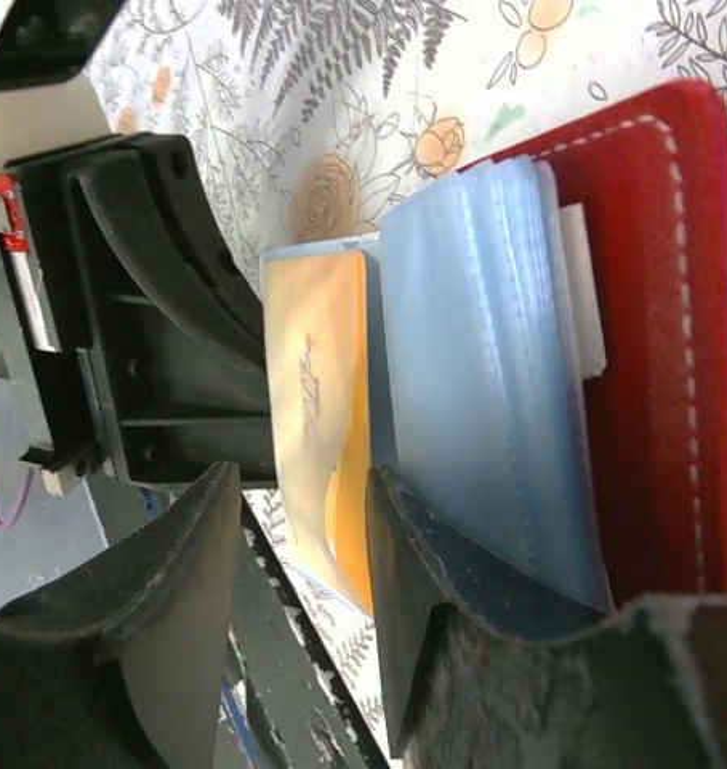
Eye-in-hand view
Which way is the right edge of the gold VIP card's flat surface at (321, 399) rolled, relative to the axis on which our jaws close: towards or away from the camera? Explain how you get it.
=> Normal (right, down, forward): x=-0.72, y=0.10, z=-0.69
Line between the fingertips: x=1.00, y=-0.01, z=0.08
Result: towards
